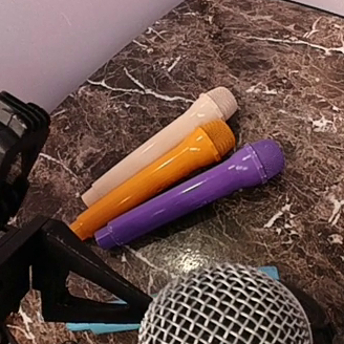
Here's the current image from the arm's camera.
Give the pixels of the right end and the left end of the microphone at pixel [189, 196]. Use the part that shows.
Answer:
[281, 149] and [96, 242]
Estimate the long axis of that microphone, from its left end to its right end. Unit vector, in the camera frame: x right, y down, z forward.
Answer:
[0.89, -0.45, -0.11]
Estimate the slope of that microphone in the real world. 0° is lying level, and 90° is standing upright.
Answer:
5°
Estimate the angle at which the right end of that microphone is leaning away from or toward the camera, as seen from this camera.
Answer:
6° toward
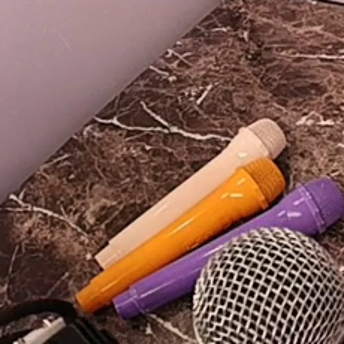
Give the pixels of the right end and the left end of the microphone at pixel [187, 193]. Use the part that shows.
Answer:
[276, 124] and [98, 262]
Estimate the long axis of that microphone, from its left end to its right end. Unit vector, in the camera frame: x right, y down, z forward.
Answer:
[0.79, -0.61, 0.07]
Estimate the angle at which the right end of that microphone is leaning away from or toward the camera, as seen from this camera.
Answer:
4° away
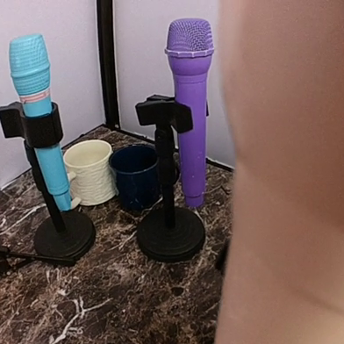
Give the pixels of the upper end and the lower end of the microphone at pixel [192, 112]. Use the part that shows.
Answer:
[192, 18] and [195, 206]
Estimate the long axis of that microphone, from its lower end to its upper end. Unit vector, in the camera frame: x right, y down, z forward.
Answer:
[-0.08, -0.79, -0.61]
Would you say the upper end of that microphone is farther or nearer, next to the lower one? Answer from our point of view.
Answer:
nearer
